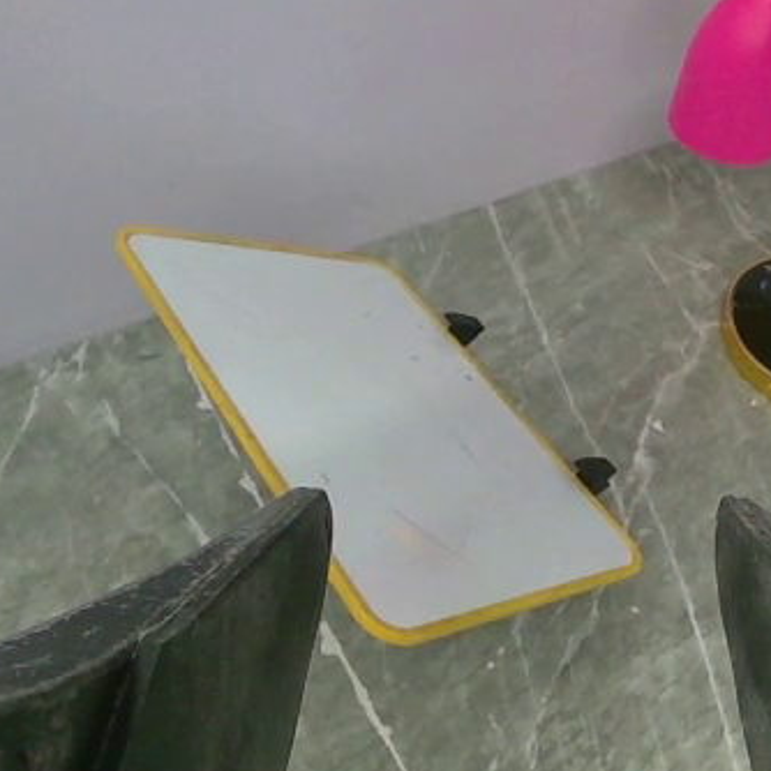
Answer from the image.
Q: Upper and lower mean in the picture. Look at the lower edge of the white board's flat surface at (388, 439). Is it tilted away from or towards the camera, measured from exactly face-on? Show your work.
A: Normal (right, down, forward): (0.45, -0.75, -0.48)
Result: Towards.
